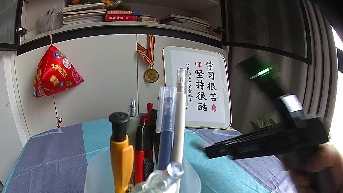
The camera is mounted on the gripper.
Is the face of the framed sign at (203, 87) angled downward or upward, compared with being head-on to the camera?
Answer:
upward
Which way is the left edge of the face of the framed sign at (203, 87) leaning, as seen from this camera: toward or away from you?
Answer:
toward me
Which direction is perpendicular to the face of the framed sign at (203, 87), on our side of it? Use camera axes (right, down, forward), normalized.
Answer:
x=0.20, y=-0.24, z=-0.95
